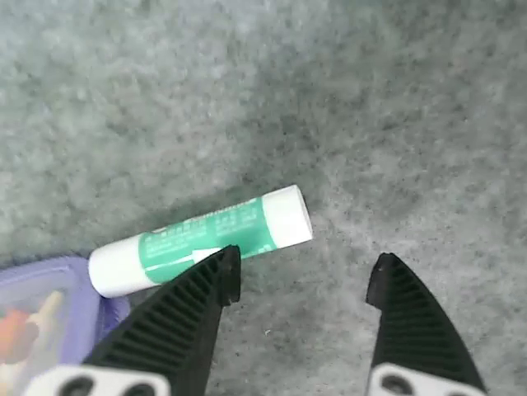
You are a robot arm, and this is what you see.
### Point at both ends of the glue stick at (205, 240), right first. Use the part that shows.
(305, 206) and (90, 278)

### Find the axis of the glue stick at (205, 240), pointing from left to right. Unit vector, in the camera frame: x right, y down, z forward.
[0.92, -0.32, -0.22]

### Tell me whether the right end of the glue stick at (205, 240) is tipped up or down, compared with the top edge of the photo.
up

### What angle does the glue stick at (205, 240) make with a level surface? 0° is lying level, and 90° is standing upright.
1 deg

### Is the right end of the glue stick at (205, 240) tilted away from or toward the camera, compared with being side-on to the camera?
toward

